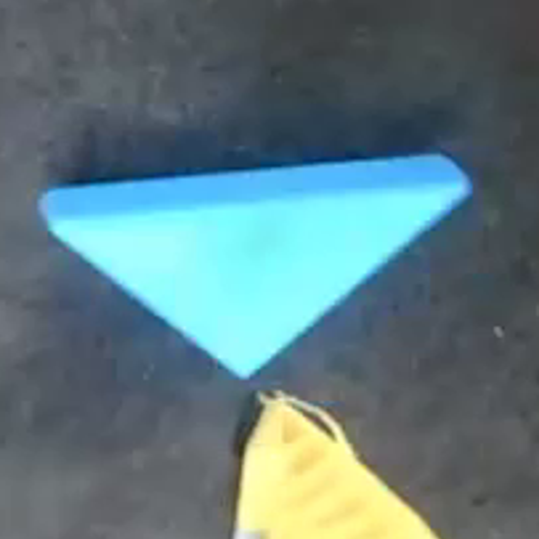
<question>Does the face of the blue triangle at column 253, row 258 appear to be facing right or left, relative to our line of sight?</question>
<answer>Right</answer>
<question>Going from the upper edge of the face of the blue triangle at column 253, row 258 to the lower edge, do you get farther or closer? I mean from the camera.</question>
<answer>Farther</answer>
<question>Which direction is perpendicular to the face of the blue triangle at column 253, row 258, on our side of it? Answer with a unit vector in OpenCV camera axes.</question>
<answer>x=0.26, y=0.60, z=-0.76</answer>
